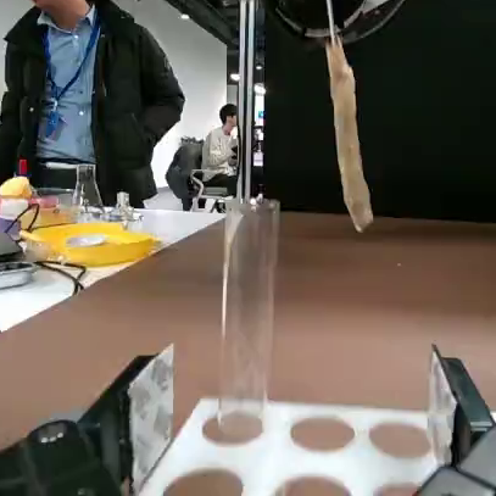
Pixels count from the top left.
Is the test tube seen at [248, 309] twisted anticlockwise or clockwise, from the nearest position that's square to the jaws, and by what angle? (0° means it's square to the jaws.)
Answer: 4° clockwise
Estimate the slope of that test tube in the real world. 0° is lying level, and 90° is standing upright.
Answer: 88°
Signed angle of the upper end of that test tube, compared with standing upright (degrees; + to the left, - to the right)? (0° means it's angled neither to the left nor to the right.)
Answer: -1
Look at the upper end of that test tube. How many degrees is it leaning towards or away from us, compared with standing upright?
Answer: 2° towards
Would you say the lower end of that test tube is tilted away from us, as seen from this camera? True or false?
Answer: true
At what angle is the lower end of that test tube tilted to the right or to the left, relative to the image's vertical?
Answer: 2° left
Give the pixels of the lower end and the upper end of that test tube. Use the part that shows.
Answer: [243, 433] and [252, 197]
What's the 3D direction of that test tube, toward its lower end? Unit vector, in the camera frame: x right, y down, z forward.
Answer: (-0.03, 0.97, 0.26)
